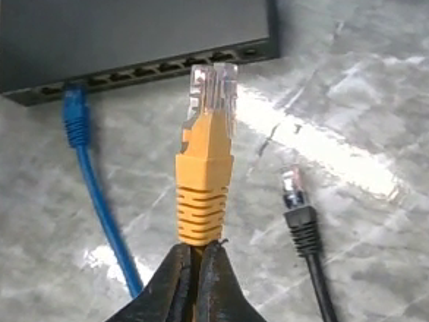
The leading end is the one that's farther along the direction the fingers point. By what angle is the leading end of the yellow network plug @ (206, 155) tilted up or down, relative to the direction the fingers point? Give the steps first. Ends: upper (215, 62); lower (197, 246)
Axis, lower to upper (right, down, forward): x=0.10, y=-0.99, z=-0.11
Fingers: x=0.01, y=-0.74, z=0.68
Result: Up by 49°.
